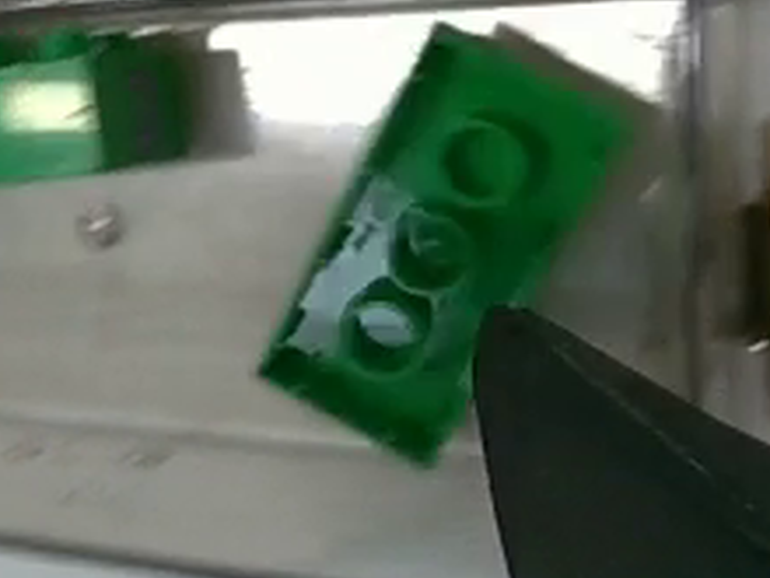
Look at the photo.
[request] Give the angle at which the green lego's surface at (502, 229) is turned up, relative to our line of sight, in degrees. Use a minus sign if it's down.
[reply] -6
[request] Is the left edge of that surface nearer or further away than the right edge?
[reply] Further away
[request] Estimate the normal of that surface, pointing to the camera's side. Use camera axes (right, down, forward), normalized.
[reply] x=-0.32, y=0.15, z=-0.94
